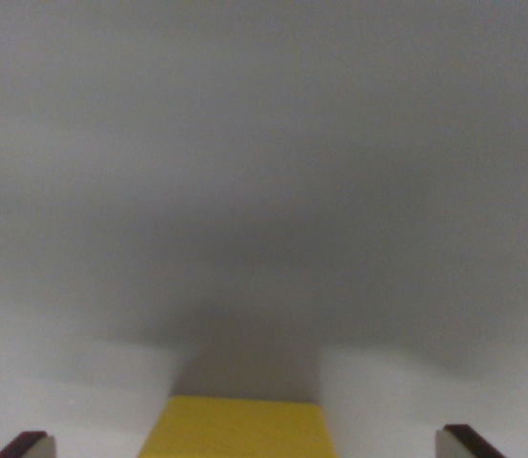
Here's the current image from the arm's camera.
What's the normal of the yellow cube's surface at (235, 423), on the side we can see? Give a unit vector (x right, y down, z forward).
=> x=0.07, y=-1.00, z=-0.03
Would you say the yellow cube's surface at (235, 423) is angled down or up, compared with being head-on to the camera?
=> Up
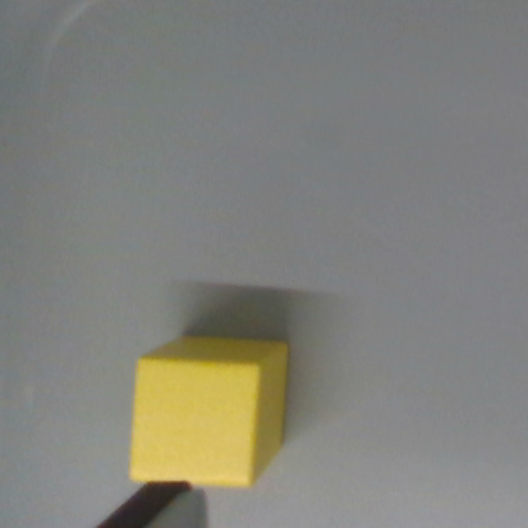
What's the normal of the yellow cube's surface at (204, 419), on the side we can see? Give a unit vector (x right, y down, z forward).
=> x=-0.18, y=0.07, z=-0.98
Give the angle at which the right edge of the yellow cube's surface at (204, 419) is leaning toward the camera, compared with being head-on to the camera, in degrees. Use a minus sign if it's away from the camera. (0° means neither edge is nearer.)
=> 13
